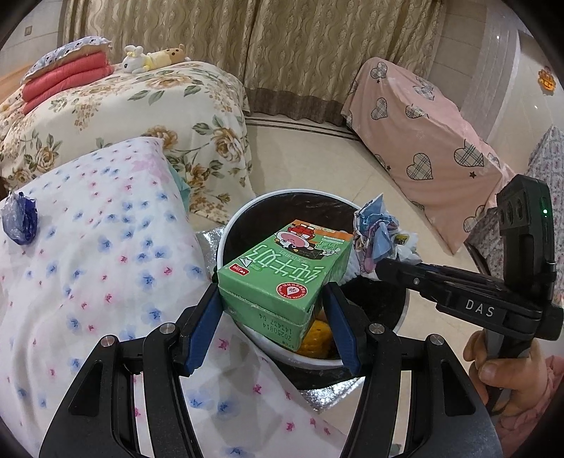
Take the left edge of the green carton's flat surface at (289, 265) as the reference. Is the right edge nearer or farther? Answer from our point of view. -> Farther.
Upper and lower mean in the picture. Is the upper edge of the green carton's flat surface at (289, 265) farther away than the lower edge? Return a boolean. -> True
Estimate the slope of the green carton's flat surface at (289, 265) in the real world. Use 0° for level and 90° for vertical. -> 20°.
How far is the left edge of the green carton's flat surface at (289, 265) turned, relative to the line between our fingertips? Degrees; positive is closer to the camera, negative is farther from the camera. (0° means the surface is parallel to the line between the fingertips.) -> 2
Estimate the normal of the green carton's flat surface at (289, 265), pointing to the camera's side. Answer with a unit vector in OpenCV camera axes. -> x=0.07, y=-0.87, z=-0.49
